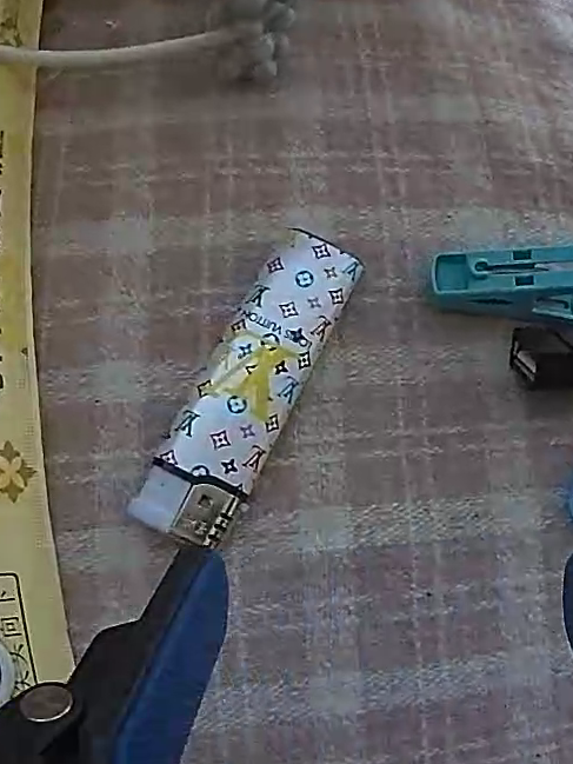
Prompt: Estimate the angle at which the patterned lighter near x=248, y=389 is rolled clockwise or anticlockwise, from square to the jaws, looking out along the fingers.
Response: clockwise by 29°

